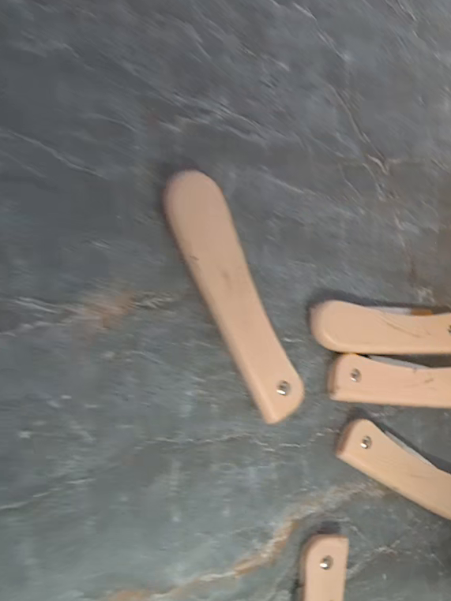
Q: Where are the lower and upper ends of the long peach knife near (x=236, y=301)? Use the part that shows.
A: (x=285, y=418) and (x=182, y=172)
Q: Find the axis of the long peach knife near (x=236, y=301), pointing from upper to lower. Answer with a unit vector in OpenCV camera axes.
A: [0.38, 0.92, 0.09]
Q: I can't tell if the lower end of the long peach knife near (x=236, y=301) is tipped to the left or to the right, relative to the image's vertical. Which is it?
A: right
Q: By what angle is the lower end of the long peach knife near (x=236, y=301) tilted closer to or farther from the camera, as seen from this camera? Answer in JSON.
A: {"direction": "farther", "degrees": 6}
